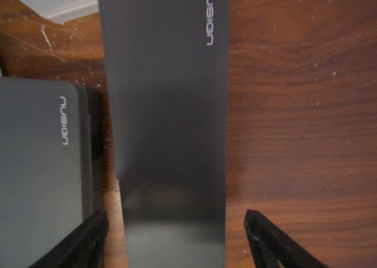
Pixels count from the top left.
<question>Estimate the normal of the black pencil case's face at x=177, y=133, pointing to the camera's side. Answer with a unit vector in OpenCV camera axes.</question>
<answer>[0.09, 0.15, -0.98]</answer>
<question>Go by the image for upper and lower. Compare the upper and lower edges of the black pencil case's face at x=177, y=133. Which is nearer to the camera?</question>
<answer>Upper.</answer>
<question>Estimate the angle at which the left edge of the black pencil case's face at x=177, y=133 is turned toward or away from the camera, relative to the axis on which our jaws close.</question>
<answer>Away by 2 degrees.</answer>
